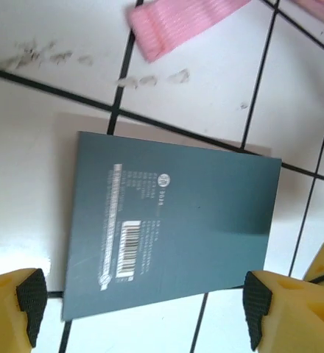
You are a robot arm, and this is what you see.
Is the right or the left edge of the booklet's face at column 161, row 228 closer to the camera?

left

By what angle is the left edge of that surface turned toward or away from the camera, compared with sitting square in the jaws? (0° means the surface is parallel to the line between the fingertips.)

31 deg toward

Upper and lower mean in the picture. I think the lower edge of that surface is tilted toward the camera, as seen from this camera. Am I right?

no

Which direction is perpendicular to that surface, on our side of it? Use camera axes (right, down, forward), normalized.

[0.57, 0.14, -0.81]

